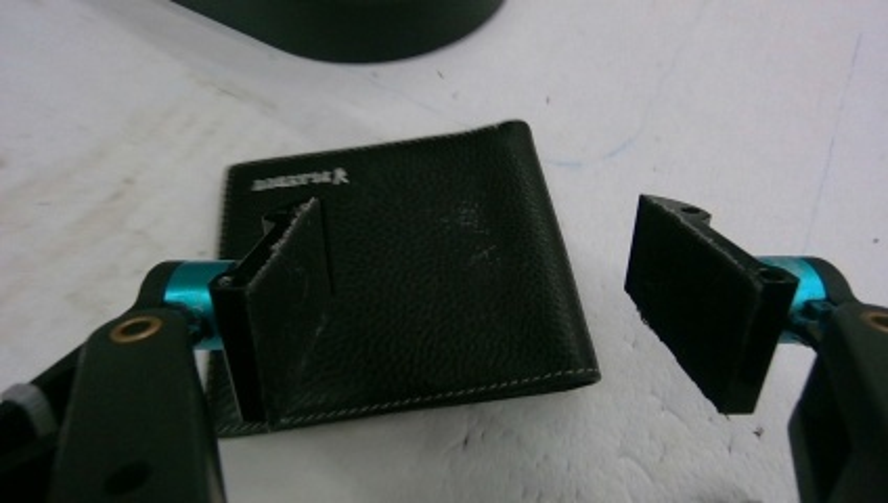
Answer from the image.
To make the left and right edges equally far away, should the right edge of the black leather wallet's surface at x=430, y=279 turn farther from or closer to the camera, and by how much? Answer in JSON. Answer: {"turn": "farther", "degrees": 4}
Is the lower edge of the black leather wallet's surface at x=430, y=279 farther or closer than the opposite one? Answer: closer
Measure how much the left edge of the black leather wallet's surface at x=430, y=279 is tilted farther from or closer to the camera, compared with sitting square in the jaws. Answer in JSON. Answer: {"direction": "farther", "degrees": 3}
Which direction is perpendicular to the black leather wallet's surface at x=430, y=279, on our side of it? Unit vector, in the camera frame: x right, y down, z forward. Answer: [-0.04, -0.47, -0.88]
